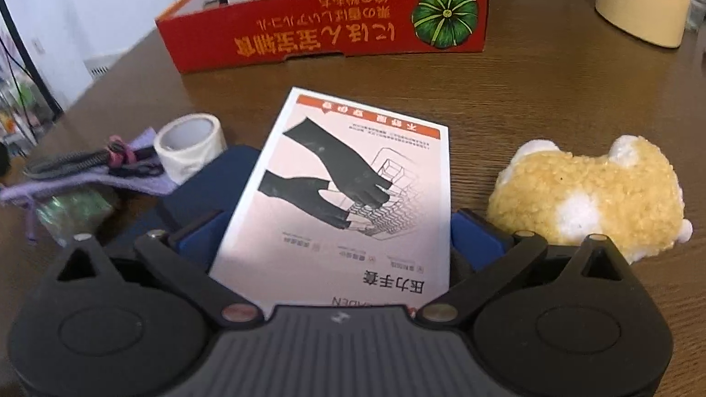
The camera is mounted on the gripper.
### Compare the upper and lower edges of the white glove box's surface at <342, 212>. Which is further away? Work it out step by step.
Normal (right, down, forward): [0.18, -0.56, -0.81]
Result: The upper edge

